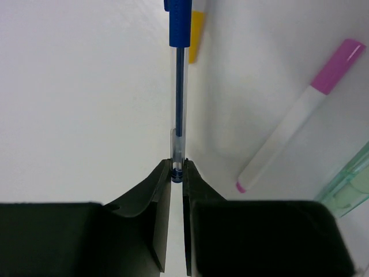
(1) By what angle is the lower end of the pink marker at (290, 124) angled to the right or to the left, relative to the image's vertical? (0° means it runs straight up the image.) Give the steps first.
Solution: Ends: lower (238, 190); upper (356, 40)
Result: To the left by 38°
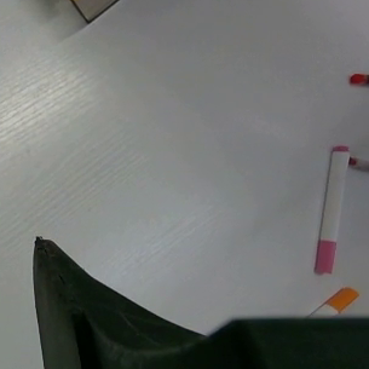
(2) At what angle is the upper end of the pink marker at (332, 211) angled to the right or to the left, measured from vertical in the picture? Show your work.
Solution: Ends: upper (341, 146); lower (323, 274)
Result: To the right by 8°
